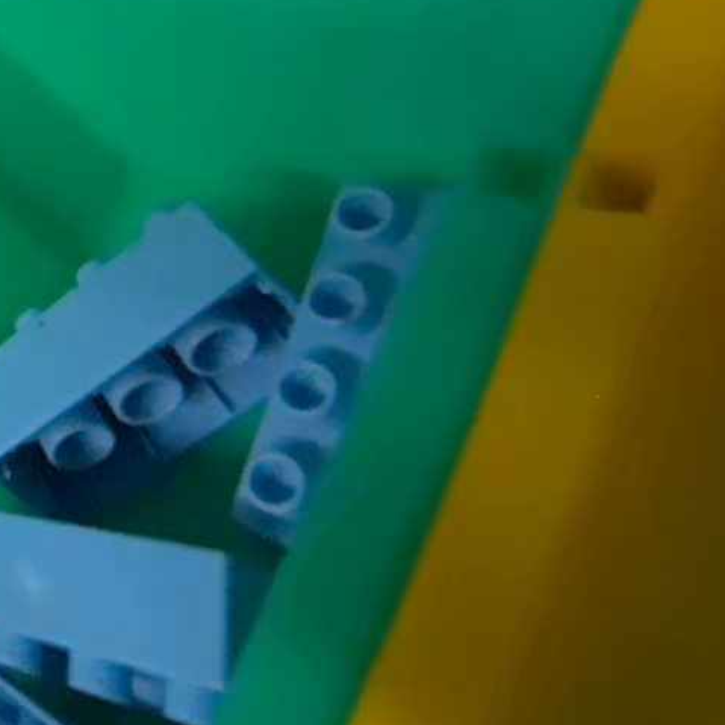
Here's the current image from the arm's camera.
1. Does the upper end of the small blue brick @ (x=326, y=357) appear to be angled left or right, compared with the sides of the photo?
right
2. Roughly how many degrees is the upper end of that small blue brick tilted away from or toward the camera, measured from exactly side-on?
18 deg away
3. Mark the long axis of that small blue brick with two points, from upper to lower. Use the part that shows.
(x=395, y=178) and (x=257, y=534)
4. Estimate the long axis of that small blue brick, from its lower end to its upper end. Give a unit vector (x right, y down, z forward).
[0.34, -0.89, 0.30]
